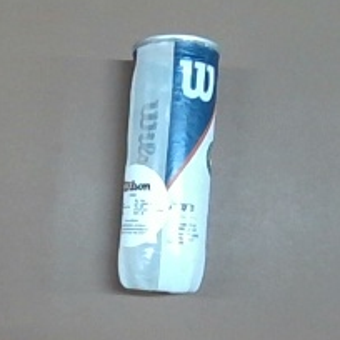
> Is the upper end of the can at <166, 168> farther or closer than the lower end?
farther
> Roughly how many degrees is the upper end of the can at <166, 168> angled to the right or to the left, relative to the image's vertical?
right by 4 degrees
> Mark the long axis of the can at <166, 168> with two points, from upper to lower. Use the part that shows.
<175, 34> and <157, 292>
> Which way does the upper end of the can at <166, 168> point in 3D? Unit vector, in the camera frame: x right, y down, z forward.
[0.06, -0.99, 0.15]
